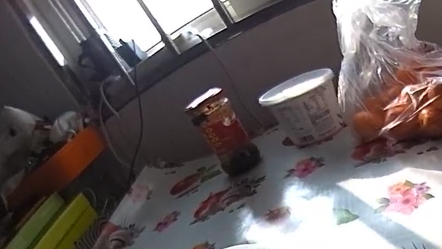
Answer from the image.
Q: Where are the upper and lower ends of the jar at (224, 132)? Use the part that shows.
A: (201, 94) and (247, 171)
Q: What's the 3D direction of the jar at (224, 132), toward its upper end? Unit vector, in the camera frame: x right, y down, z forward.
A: (-0.50, -0.84, -0.19)
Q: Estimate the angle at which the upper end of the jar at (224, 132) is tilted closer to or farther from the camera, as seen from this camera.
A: closer to the camera by 13 degrees
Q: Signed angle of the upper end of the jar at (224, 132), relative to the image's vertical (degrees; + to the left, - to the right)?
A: 31
